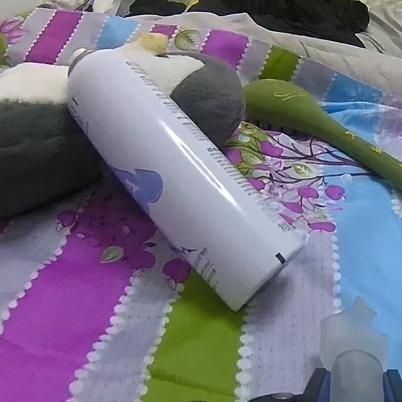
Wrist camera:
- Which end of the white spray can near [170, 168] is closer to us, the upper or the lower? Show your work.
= Ends: upper [79, 56]; lower [270, 279]
Axis, lower to upper (right, down, forward): x=-0.63, y=-0.70, z=0.33
Result: the lower end
